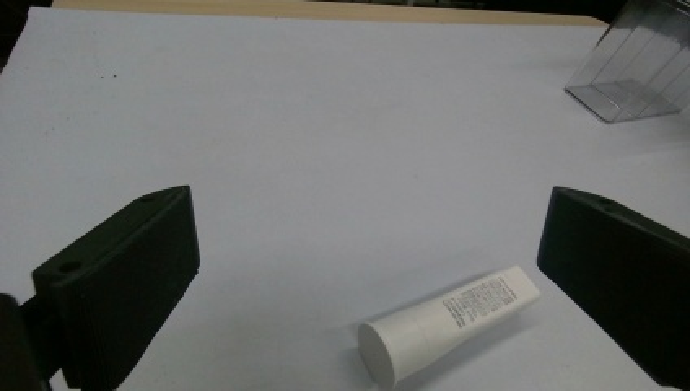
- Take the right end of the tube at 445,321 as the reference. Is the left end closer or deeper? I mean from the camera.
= Closer
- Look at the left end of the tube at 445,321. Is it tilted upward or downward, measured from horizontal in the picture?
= Downward
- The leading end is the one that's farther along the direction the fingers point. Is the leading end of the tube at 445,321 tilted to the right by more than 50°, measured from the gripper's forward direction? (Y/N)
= Y
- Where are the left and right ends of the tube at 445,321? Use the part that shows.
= 364,363 and 530,277
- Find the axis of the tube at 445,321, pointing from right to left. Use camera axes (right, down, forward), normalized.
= (-0.86, 0.22, -0.45)
